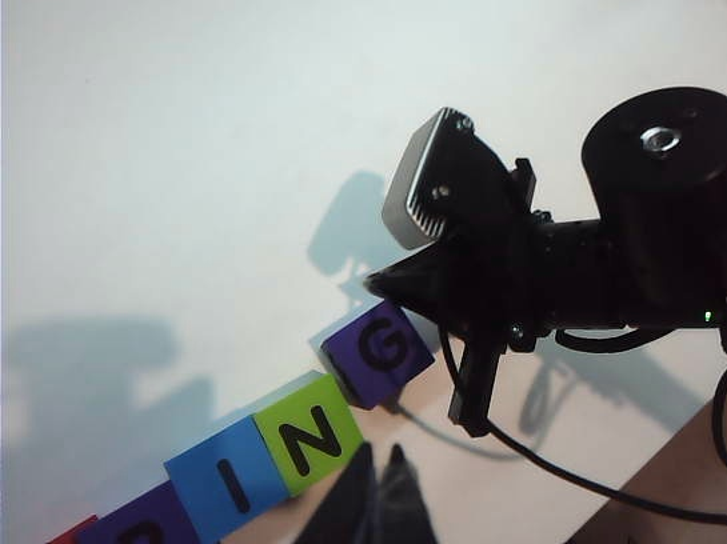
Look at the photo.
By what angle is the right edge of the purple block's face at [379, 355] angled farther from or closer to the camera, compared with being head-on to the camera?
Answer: farther by 8 degrees
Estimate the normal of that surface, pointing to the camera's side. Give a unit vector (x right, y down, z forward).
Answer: x=0.11, y=-0.20, z=-0.97
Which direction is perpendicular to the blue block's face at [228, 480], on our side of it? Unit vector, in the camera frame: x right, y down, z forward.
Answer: x=0.10, y=-0.19, z=-0.98
